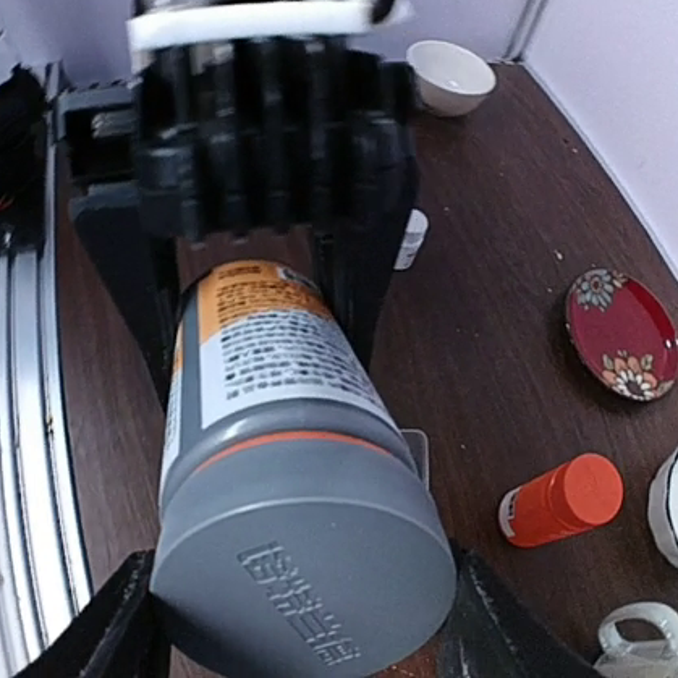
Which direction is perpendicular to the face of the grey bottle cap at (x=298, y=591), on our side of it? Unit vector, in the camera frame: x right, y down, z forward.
x=0.13, y=0.32, z=-0.94
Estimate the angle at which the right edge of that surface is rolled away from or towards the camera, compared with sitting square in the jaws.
4° away.
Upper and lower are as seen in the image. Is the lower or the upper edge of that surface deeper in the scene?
Lower.
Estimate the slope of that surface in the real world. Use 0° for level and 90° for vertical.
46°.
